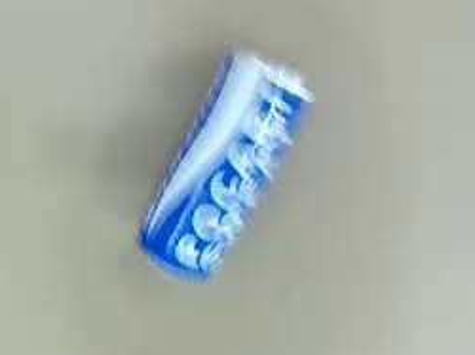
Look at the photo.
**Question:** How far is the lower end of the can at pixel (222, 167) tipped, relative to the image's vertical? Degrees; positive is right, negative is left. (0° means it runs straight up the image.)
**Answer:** -28

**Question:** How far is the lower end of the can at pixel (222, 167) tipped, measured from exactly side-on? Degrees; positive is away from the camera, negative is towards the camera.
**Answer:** 13

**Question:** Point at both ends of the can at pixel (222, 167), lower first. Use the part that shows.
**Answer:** (166, 269) and (276, 63)

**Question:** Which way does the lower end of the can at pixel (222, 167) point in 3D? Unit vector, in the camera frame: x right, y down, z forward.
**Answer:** (-0.48, 0.85, 0.22)

